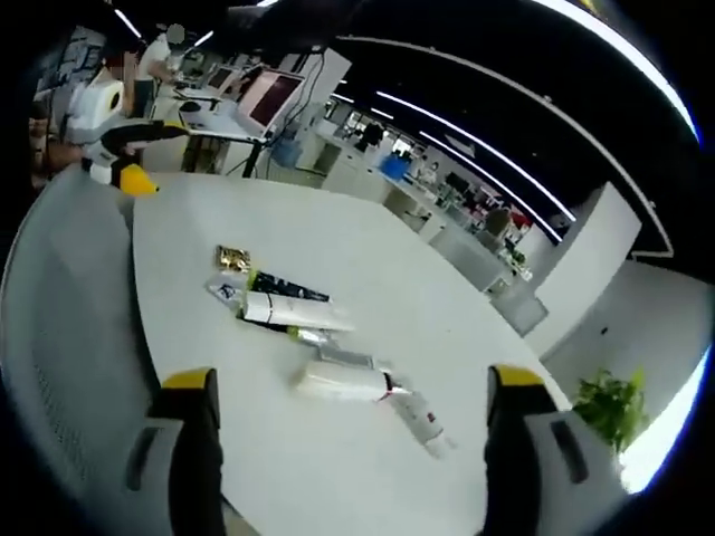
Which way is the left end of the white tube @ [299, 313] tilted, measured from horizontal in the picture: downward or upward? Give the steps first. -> Ends: left [245, 304]; right [354, 320]
Result: Upward
